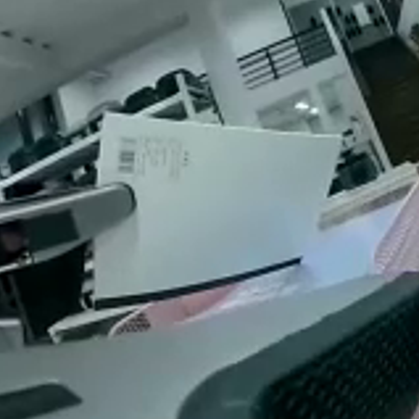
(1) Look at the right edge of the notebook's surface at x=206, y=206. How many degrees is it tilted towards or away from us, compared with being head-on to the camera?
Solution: 20° away
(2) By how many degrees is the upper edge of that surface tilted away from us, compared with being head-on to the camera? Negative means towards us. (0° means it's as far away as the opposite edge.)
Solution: -14
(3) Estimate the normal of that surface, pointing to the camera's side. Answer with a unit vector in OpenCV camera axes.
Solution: x=0.33, y=0.24, z=-0.91
